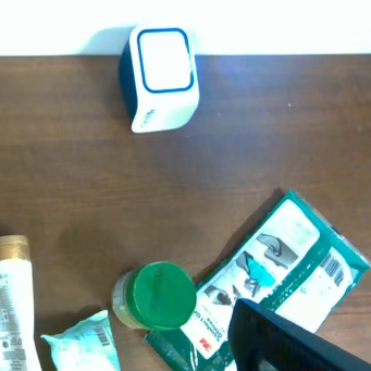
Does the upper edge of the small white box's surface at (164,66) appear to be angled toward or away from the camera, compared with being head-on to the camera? away
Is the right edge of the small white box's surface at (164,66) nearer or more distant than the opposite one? more distant
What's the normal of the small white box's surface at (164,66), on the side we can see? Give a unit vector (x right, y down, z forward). x=0.48, y=-0.08, z=-0.87
